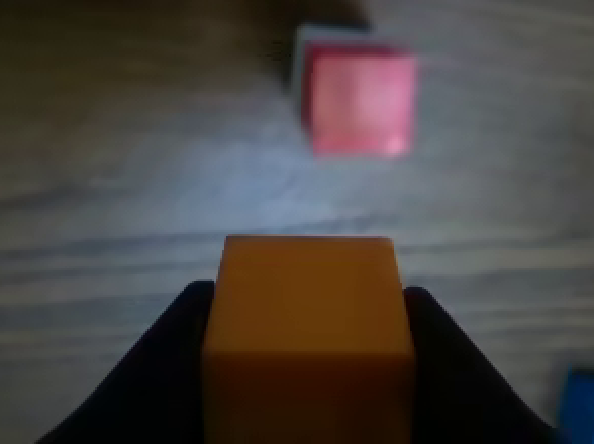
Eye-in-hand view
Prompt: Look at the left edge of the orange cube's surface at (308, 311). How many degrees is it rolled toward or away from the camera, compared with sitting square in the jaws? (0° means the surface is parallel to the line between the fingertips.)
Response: 3 deg toward the camera

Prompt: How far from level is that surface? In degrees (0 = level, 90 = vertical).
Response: 79 deg

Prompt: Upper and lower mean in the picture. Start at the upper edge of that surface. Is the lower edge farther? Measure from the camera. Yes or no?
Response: no

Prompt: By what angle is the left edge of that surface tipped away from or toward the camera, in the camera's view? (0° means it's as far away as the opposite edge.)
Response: 5 deg toward the camera

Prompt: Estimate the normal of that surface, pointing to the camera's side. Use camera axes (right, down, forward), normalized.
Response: (0.05, -0.83, -0.55)

